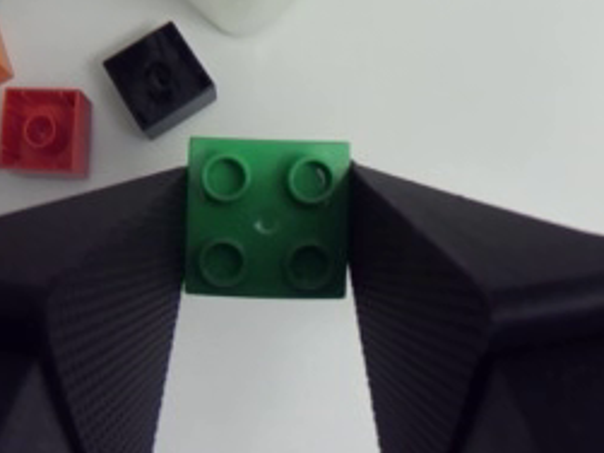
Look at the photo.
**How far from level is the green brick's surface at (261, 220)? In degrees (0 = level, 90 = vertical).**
15°

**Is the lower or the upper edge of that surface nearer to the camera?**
Upper

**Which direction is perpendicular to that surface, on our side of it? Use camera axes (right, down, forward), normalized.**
x=0.05, y=0.21, z=-0.98

